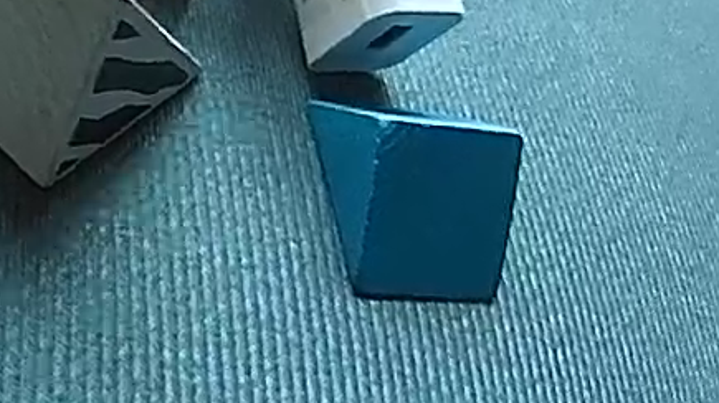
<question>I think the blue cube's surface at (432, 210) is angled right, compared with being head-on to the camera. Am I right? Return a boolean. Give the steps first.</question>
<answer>Normal (right, down, forward): (0.48, 0.16, -0.86)
Result: true</answer>
